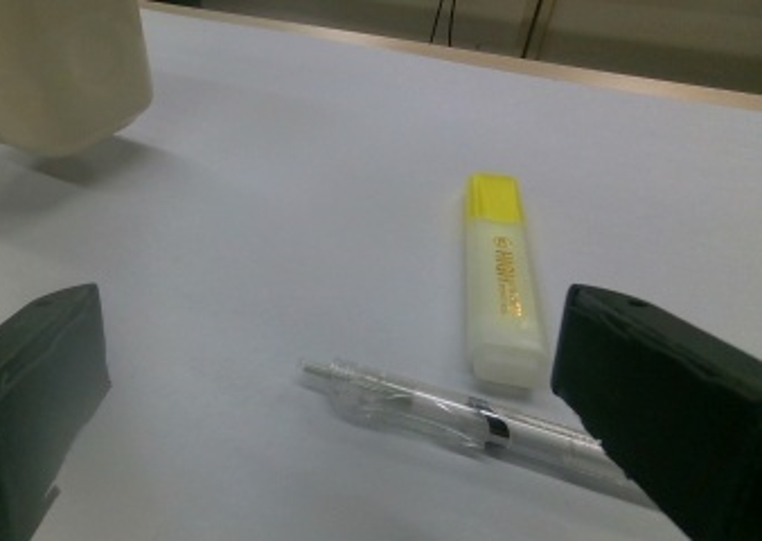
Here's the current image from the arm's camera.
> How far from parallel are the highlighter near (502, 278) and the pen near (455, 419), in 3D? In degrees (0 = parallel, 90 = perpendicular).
83°
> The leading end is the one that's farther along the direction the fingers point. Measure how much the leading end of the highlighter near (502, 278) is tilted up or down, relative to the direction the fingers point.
up by 24°
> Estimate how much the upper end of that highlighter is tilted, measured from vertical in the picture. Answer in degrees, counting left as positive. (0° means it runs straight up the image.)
4
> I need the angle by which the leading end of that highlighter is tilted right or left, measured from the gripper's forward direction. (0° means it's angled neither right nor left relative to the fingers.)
right by 17°
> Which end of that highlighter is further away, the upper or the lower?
upper
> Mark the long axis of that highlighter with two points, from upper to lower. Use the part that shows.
(493, 171) and (510, 386)
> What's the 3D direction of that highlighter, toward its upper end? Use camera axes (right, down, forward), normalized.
(0.12, -0.65, 0.75)
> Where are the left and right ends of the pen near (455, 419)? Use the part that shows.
(300, 372) and (654, 480)
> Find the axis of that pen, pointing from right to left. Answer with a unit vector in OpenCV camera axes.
(-0.97, -0.22, 0.13)
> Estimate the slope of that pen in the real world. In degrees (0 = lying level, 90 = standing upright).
2°
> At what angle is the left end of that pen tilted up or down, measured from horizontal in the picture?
up by 17°
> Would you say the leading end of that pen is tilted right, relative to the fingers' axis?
no
